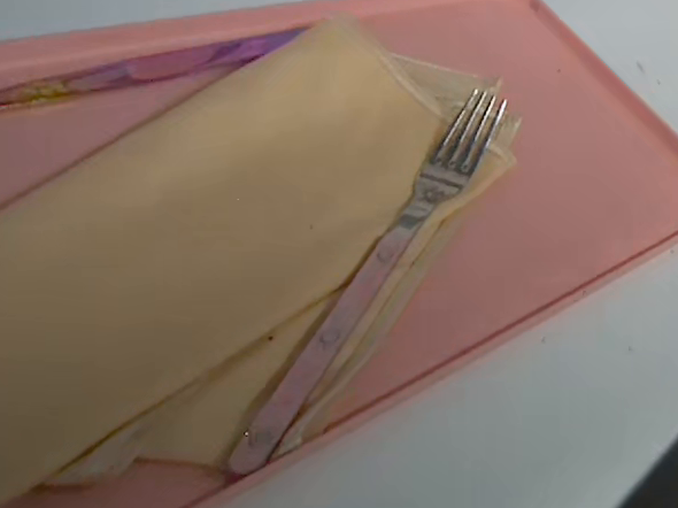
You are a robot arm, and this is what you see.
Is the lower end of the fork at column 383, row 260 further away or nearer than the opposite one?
Nearer.
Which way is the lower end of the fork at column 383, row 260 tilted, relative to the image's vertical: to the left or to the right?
To the left.
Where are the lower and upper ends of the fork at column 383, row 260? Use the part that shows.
column 234, row 474 and column 499, row 93
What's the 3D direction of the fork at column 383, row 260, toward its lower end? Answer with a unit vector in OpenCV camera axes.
(-0.39, 0.66, -0.64)
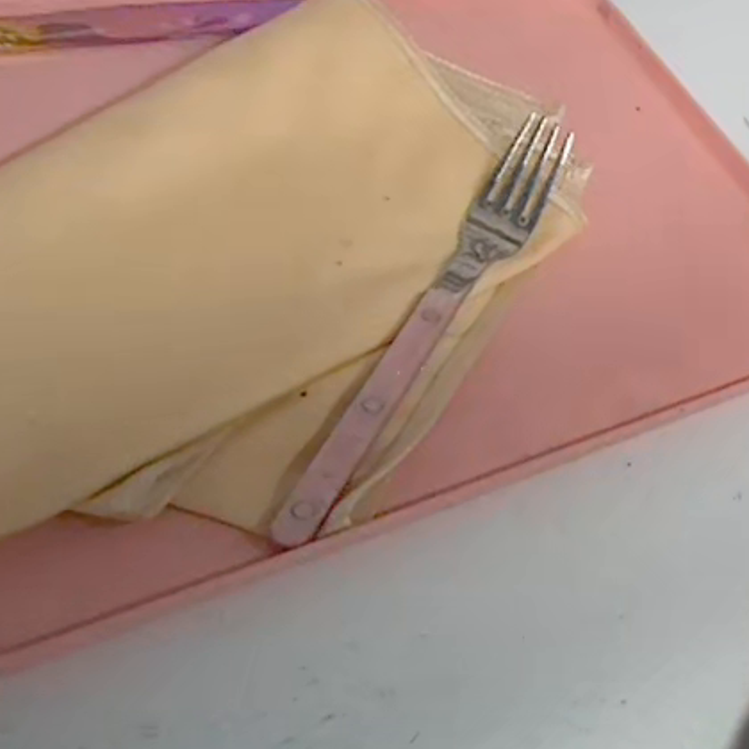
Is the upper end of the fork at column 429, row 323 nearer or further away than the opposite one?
Further away.
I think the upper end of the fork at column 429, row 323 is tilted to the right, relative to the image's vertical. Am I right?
Yes.
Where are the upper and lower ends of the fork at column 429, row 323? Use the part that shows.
column 567, row 118 and column 279, row 546
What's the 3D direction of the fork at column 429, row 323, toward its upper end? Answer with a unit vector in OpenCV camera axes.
(0.41, -0.64, 0.65)
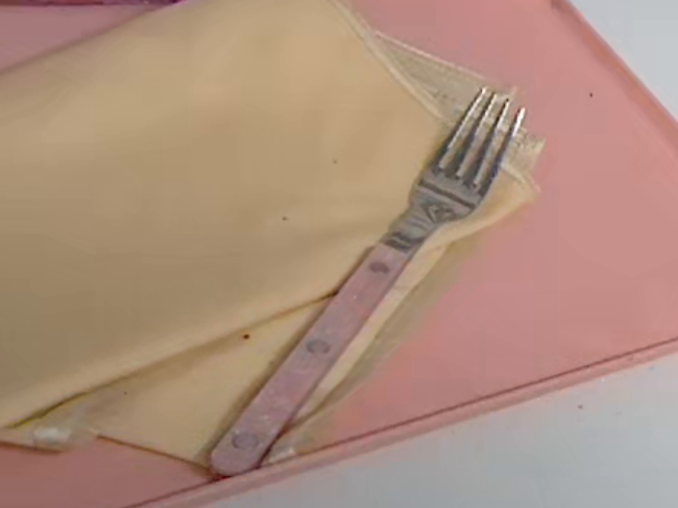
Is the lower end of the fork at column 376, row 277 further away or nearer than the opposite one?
Nearer.
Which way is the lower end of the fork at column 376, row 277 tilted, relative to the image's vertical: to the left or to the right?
To the left.
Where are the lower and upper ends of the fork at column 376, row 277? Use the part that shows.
column 218, row 474 and column 518, row 101
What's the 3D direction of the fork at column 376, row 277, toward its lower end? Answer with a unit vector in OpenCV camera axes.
(-0.42, 0.57, -0.71)
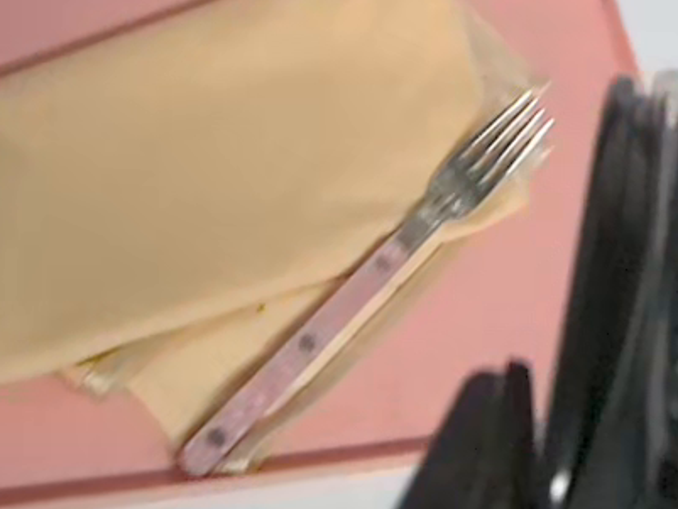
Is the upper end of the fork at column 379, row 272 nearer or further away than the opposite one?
Further away.
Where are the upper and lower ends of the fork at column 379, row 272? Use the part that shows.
column 542, row 99 and column 186, row 477
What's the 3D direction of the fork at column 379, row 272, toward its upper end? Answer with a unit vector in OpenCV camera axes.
(0.58, -0.51, 0.64)
